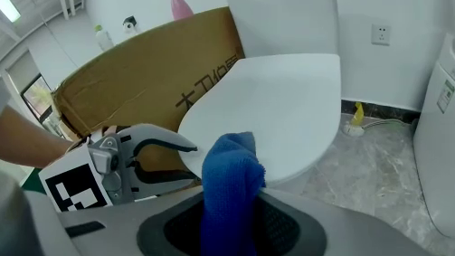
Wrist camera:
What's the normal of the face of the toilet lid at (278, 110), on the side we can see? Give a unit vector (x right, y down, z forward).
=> (-0.39, -0.64, -0.66)
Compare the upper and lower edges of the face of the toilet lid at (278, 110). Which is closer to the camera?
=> lower
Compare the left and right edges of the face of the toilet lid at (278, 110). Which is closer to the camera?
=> right
